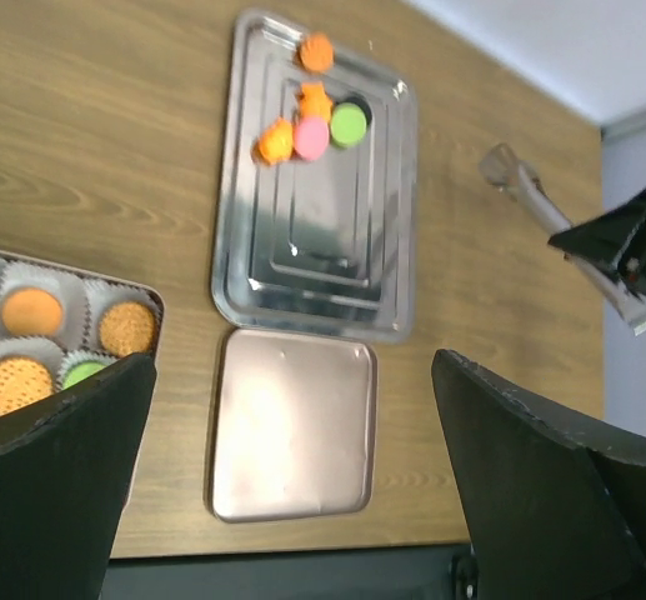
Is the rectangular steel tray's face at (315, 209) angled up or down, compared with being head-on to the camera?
Up
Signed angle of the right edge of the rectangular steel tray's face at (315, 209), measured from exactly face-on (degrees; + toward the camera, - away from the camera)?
-33
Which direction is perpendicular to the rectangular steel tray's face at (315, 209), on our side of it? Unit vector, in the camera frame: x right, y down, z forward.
(0.54, -0.11, -0.83)
